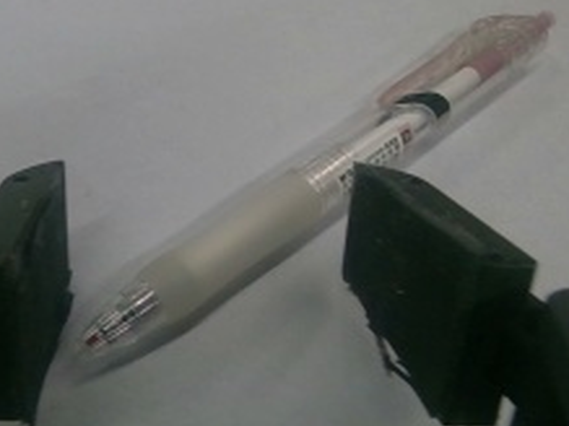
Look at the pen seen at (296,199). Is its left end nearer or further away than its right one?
nearer
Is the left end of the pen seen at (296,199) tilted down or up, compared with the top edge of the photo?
down
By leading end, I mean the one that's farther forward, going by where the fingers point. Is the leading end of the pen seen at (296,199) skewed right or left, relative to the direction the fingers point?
right
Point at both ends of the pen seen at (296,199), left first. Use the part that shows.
(88,359) and (544,8)
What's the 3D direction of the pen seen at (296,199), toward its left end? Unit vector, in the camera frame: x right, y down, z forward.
(-0.67, 0.53, -0.53)
